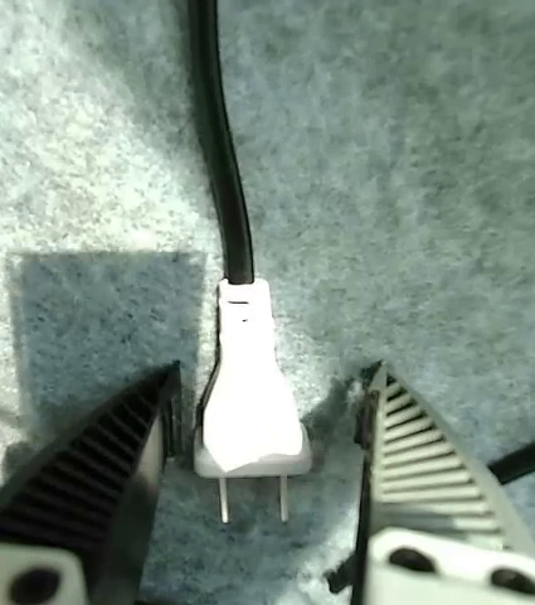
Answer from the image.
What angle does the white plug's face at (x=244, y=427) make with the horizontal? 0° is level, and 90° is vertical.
23 degrees

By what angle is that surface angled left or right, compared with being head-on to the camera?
0 degrees

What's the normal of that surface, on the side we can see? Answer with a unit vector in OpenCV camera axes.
(0.04, 0.05, -1.00)

